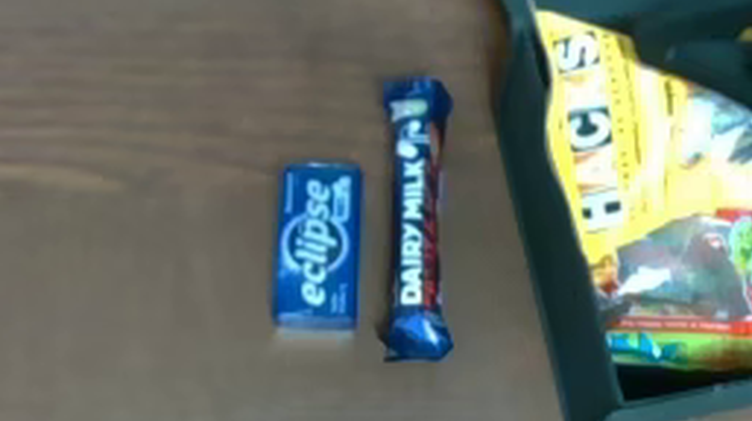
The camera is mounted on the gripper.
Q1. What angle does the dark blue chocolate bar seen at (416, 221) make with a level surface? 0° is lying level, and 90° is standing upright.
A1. 1°

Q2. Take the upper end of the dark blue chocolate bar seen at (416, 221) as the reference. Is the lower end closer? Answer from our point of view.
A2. yes

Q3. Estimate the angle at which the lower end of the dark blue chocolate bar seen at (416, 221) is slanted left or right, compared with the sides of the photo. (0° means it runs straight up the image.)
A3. left by 1°

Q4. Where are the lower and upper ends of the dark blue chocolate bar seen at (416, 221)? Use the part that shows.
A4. (415, 361) and (418, 77)

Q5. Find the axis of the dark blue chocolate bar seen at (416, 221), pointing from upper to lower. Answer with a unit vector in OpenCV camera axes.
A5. [-0.03, 0.92, -0.39]

